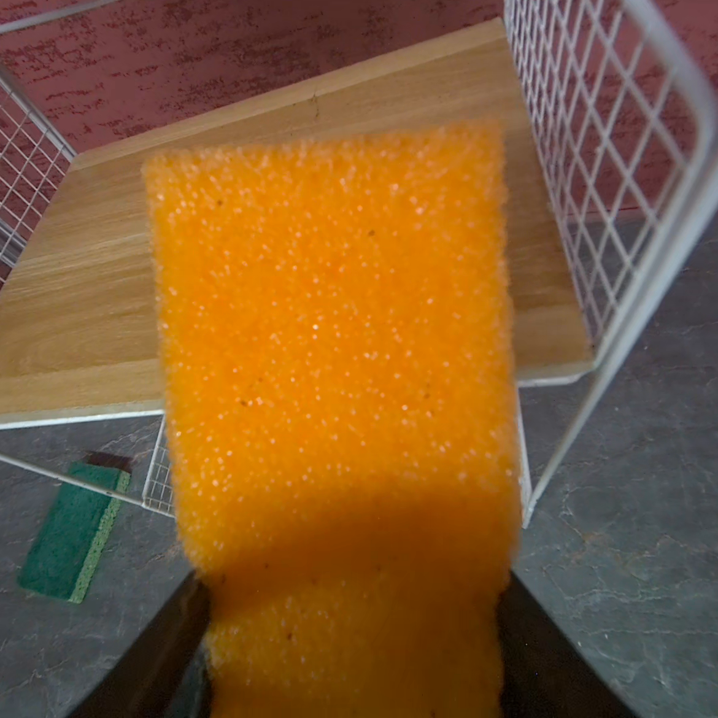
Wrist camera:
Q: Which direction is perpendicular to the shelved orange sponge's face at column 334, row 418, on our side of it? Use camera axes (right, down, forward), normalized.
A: x=-0.03, y=0.04, z=-1.00
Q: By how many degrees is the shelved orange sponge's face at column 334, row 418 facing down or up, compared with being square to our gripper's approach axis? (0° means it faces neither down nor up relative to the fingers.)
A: 27 degrees up
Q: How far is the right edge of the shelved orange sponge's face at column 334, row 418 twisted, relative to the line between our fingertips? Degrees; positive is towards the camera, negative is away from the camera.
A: 5
